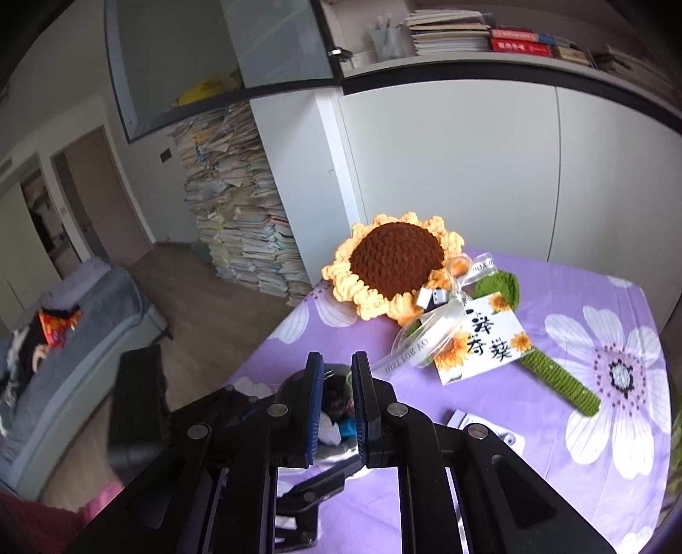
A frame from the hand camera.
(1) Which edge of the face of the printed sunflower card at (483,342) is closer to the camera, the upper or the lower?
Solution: lower
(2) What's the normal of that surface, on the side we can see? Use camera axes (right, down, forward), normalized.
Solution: x=-0.28, y=-0.71, z=-0.65
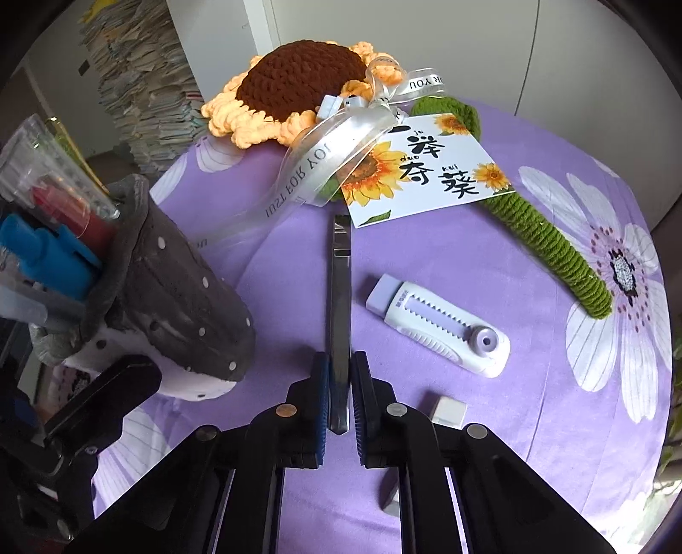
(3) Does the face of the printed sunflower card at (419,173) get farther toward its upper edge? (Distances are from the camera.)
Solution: yes
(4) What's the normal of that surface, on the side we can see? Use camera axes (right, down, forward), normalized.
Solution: x=-0.12, y=-0.36, z=-0.93
